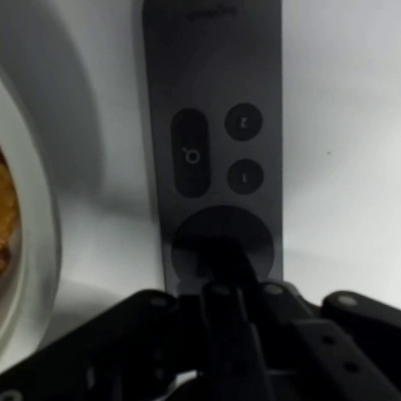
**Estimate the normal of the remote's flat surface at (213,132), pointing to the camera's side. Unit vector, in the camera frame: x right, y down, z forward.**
[0.10, 0.22, -0.97]

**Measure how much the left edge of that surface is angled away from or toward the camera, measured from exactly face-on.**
8 deg toward the camera

